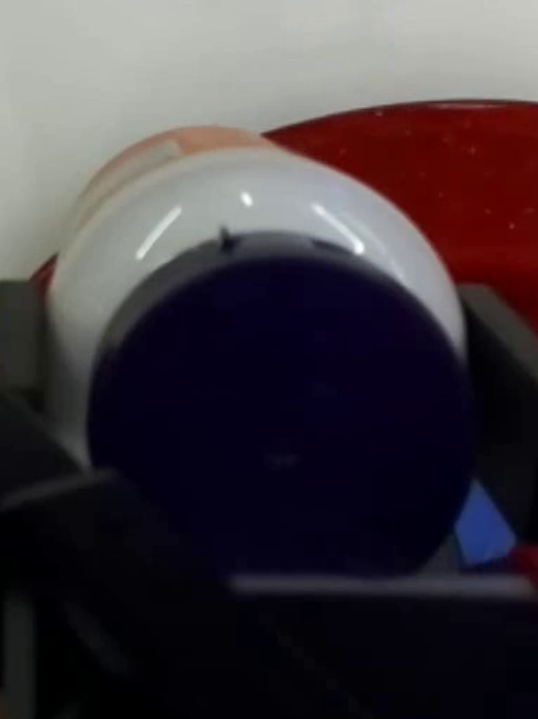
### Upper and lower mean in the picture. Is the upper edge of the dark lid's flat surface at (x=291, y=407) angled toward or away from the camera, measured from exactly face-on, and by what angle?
16 degrees toward

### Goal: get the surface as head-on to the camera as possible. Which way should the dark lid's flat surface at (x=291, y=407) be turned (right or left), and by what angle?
Turn it 10 degrees left

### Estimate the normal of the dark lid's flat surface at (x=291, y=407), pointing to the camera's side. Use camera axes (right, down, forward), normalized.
[0.15, 0.22, -0.96]

